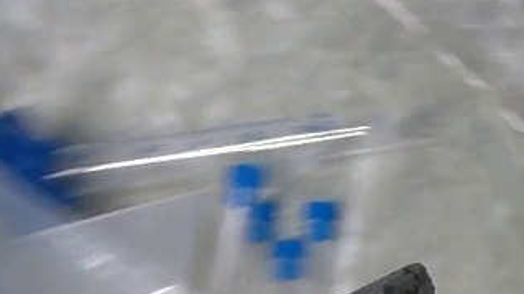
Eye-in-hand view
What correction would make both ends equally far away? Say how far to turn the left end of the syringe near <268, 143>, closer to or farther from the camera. turn it closer to the camera by 19°
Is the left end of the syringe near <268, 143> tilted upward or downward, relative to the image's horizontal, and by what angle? down by 7°
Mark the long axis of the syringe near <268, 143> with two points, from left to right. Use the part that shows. <48, 170> and <443, 122>
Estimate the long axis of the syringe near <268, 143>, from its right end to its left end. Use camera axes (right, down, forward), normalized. [-0.94, 0.15, 0.32]
